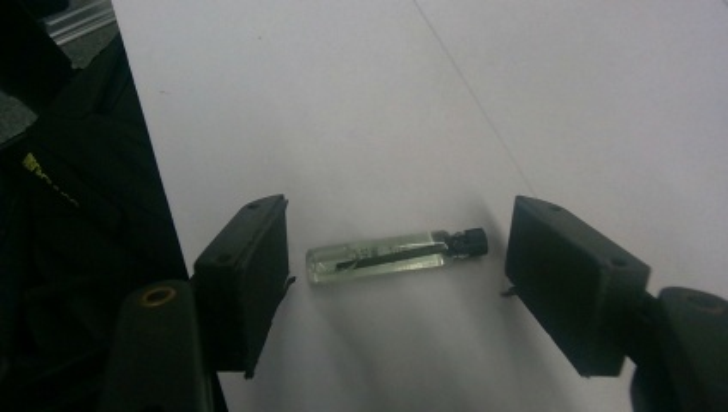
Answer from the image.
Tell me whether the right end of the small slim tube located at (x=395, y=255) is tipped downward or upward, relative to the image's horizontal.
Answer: Upward
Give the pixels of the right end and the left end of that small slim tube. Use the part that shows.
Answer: (x=487, y=241) and (x=307, y=268)
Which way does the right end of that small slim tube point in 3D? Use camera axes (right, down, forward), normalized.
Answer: x=0.99, y=-0.15, z=-0.03
